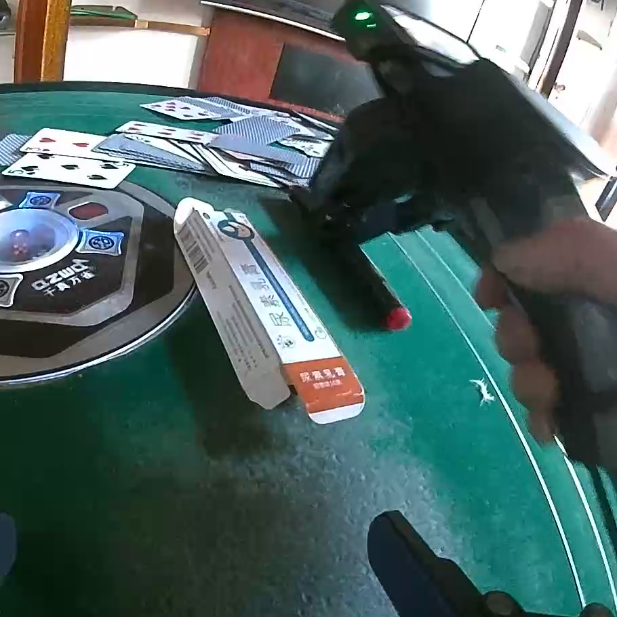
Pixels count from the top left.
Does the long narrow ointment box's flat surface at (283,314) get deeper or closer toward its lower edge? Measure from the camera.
Closer.
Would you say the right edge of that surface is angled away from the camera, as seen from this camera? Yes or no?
Yes.
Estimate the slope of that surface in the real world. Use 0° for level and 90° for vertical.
1 degree.
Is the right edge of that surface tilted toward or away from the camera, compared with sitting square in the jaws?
Away.
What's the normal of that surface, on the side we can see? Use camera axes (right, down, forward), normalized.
x=0.39, y=-0.73, z=-0.57
